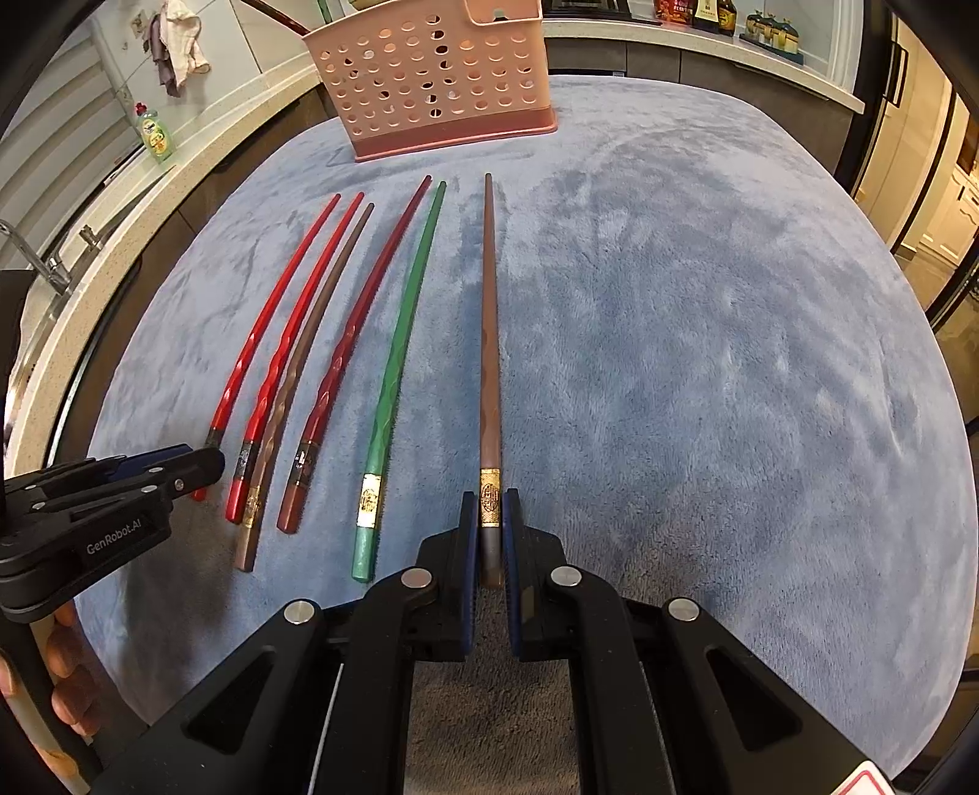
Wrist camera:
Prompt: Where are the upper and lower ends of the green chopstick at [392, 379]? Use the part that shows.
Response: [443, 181] and [361, 582]

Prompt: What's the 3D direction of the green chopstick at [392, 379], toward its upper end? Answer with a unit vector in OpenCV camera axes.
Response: (0.05, -0.87, 0.49)

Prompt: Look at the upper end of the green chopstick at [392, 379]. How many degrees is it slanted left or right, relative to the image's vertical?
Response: 12 degrees right

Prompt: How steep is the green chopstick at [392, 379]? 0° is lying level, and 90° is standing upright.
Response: 1 degree

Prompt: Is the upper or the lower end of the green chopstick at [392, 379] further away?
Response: upper

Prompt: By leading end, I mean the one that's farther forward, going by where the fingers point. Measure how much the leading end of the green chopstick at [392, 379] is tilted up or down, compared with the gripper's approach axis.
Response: 48 degrees up

